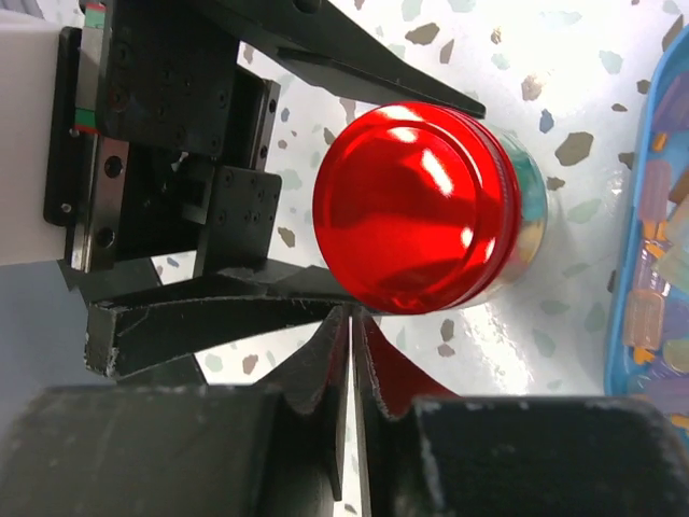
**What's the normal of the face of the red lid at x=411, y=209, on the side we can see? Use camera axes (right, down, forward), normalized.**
x=-0.55, y=0.05, z=-0.84

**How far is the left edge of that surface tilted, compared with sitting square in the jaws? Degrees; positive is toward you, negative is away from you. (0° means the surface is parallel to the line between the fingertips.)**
-32

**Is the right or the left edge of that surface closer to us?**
The right edge

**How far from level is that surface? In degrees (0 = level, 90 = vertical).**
3°

